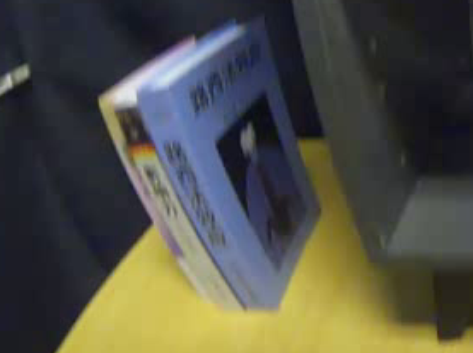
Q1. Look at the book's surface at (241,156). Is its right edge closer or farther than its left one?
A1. farther

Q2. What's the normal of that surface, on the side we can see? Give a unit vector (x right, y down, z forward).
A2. x=0.82, y=-0.06, z=-0.56

